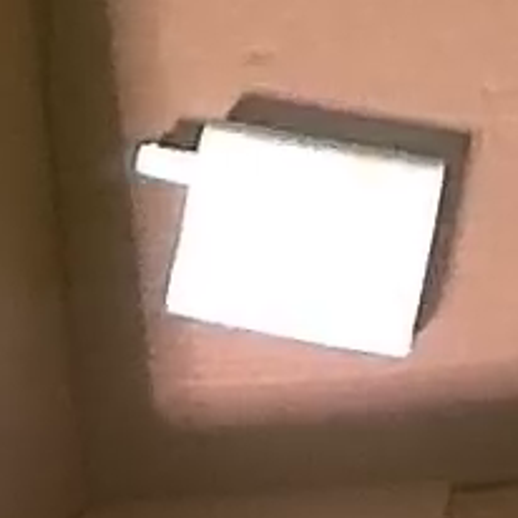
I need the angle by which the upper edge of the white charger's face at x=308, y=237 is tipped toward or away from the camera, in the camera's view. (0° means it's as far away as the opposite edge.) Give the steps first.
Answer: Normal (right, down, forward): [-0.14, 0.12, -0.98]
Result: Toward the camera by 6 degrees.
